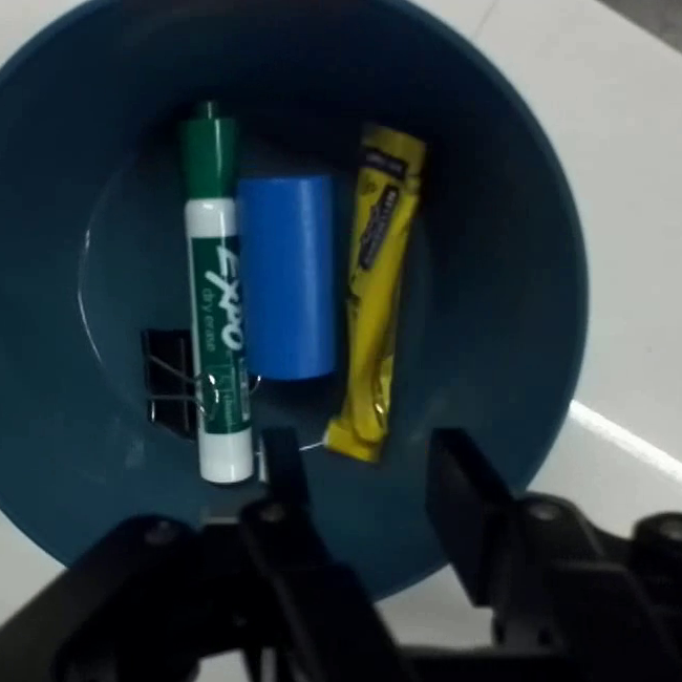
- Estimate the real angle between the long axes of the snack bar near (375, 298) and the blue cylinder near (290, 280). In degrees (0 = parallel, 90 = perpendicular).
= 6 deg
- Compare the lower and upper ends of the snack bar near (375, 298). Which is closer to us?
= the upper end
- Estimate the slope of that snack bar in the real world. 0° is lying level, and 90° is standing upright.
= 4 deg
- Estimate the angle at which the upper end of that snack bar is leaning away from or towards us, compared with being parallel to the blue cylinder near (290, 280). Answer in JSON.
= {"direction": "towards", "degrees": 3}
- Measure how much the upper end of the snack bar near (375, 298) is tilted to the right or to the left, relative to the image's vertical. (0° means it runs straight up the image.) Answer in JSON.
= {"direction": "right", "degrees": 6}
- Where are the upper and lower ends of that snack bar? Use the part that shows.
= (393, 128) and (358, 460)
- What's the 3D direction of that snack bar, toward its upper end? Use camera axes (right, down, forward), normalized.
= [0.08, -0.95, -0.32]
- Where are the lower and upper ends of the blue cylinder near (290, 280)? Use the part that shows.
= (292, 381) and (287, 175)
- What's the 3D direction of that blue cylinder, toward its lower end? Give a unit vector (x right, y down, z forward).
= [0.01, 0.97, 0.26]
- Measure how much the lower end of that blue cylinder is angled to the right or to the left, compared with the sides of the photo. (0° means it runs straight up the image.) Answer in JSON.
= {"direction": "right", "degrees": 2}
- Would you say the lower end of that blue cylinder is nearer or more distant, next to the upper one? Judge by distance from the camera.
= more distant
